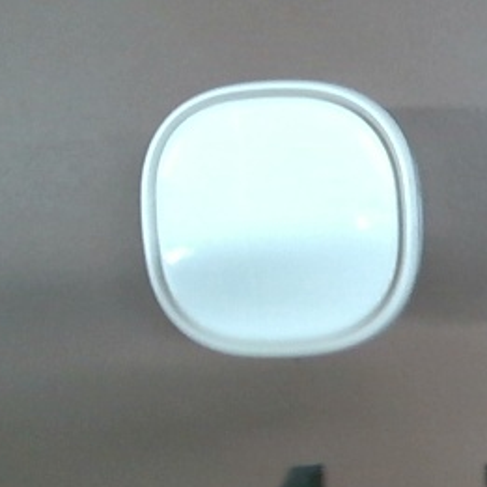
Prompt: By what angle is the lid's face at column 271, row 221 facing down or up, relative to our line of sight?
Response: down by 6°

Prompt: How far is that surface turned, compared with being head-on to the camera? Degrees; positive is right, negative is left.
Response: -16

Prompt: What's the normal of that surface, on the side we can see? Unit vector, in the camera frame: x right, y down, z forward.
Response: [-0.30, 0.13, -0.94]

